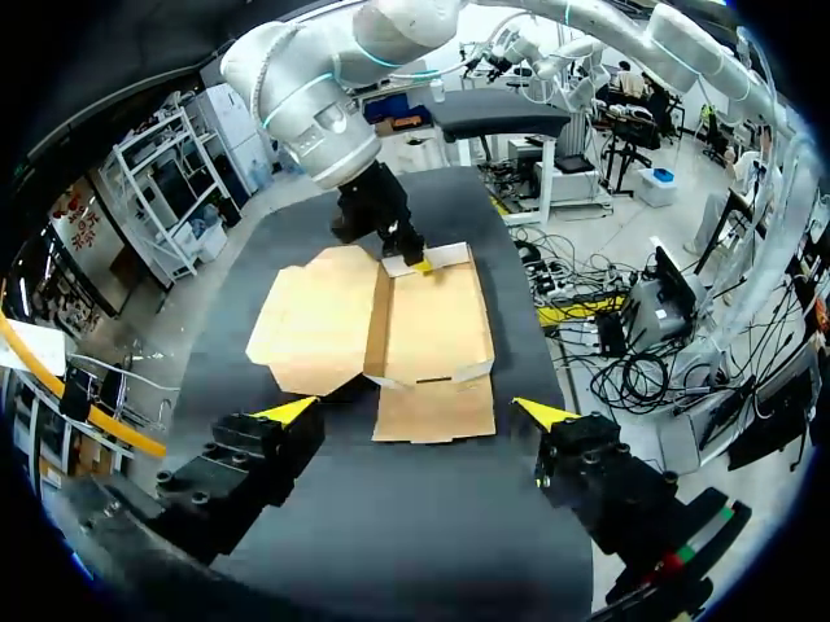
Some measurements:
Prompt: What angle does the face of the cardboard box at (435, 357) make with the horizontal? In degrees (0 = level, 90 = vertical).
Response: 0°

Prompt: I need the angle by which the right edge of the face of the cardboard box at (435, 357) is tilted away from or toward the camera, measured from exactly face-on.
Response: 9° toward

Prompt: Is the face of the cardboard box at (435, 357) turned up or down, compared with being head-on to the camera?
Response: Up

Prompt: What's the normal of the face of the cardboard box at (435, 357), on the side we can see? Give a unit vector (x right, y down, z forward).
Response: [-0.20, -0.59, -0.78]

